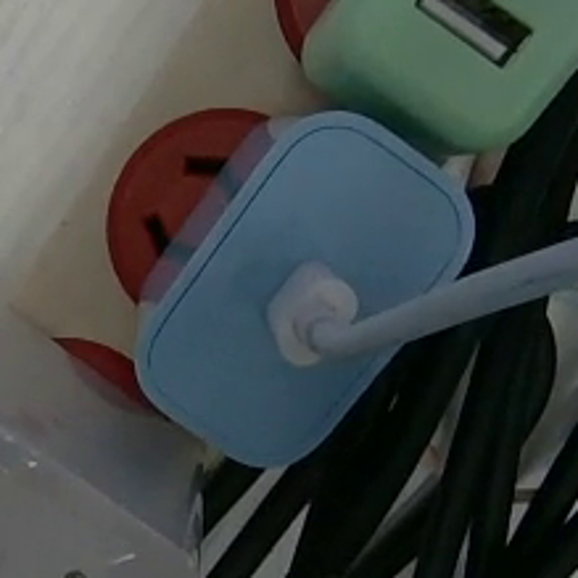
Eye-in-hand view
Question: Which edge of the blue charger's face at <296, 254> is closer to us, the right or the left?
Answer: left

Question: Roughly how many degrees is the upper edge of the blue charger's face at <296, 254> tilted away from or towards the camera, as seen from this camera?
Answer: towards by 7°

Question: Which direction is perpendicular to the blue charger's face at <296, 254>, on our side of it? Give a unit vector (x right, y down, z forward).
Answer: [0.13, 0.15, -0.98]

